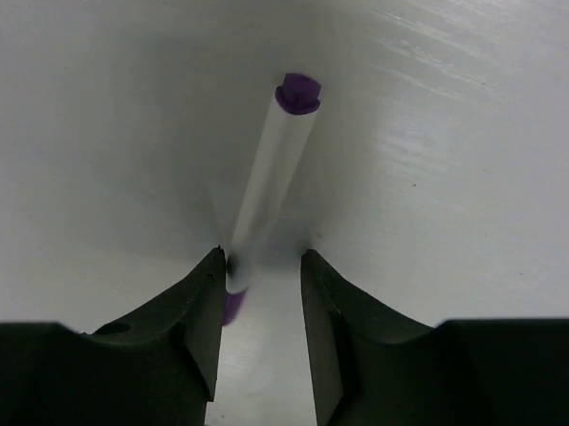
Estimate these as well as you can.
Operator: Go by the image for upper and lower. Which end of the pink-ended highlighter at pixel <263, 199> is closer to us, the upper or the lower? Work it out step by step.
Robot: Ends: upper <304, 75>; lower <222, 323>
Axis, lower to upper (right, down, forward): [0.28, -0.71, -0.65]
Result: upper
